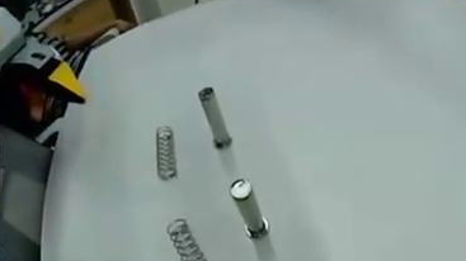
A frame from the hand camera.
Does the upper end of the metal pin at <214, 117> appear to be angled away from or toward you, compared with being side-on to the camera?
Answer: Toward
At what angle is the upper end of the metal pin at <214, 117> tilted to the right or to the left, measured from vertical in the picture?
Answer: Left by 20 deg
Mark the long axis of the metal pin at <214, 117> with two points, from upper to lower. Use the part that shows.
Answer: <204, 88> and <225, 147>
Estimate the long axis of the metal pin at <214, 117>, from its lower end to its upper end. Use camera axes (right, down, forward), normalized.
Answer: x=-0.21, y=-0.66, z=-0.73
